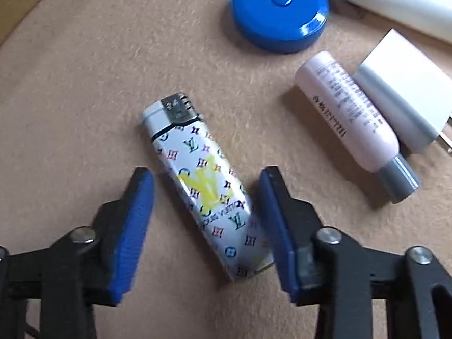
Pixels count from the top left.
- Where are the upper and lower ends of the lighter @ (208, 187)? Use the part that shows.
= (162, 99) and (256, 273)
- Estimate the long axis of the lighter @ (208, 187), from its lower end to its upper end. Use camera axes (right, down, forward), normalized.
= [-0.48, -0.87, 0.14]
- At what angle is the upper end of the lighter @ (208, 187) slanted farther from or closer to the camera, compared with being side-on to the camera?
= 8° farther
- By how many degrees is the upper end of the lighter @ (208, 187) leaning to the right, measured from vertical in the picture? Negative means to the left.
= -28
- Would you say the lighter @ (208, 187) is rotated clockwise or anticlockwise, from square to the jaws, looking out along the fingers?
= anticlockwise
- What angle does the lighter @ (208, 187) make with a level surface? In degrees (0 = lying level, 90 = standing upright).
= 4°
